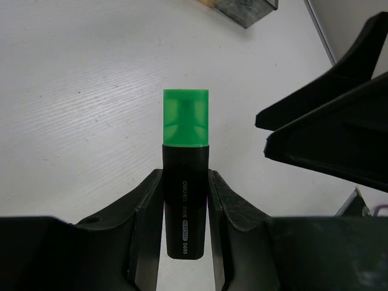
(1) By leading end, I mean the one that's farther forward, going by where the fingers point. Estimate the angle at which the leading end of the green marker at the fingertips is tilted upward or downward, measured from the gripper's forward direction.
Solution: Upward by 49 deg
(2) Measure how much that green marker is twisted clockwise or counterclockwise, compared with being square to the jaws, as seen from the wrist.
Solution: Clockwise by 2 deg
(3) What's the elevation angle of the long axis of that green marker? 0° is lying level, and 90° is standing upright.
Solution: 18 deg
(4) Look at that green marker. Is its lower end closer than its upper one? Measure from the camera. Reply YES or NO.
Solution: NO
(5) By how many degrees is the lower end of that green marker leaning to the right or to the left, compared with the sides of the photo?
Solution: To the left by 1 deg
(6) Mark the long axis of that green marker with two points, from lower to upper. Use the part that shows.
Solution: [185, 259] and [186, 89]
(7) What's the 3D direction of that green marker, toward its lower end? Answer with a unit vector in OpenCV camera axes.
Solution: x=-0.02, y=0.99, z=0.17
